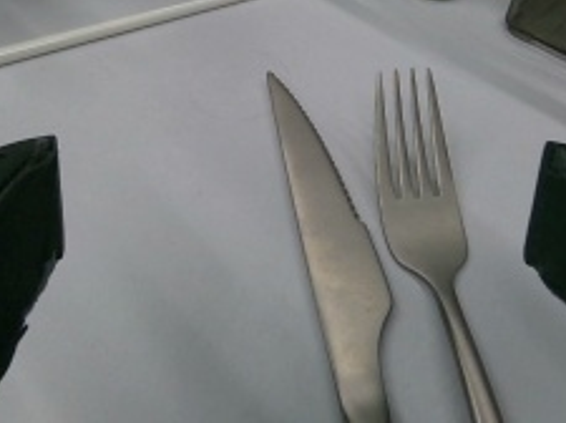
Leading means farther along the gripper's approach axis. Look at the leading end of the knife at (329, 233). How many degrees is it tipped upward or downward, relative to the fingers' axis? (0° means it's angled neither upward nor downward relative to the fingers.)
29° upward
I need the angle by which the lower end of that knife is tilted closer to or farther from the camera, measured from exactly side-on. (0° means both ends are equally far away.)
32° closer to the camera
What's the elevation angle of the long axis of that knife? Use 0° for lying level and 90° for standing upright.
0°
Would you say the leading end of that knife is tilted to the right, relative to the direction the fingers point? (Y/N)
N
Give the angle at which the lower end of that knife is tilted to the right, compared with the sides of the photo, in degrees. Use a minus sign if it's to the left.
17
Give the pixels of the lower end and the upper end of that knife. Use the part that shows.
(386, 421) and (280, 71)
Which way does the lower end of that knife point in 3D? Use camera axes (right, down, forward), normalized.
x=0.20, y=0.82, z=-0.54
